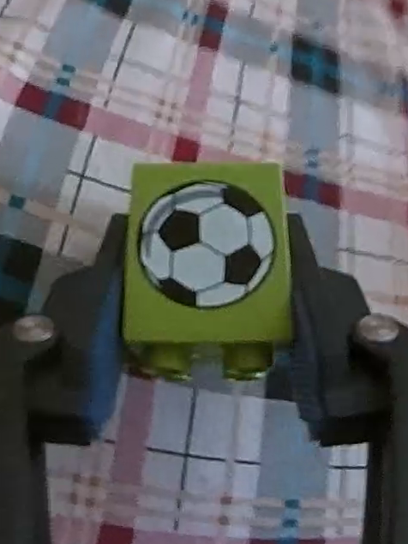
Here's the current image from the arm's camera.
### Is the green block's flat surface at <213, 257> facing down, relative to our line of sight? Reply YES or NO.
NO

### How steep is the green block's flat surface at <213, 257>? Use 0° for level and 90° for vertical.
19°

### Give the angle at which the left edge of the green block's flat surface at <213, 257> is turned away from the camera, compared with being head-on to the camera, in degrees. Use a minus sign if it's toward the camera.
0

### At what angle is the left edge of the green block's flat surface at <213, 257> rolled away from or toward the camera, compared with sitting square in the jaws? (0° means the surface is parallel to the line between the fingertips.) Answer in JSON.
{"direction": "away", "degrees": 2}

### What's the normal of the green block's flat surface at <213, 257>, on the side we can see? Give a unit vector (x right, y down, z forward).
x=-0.02, y=-0.29, z=-0.96

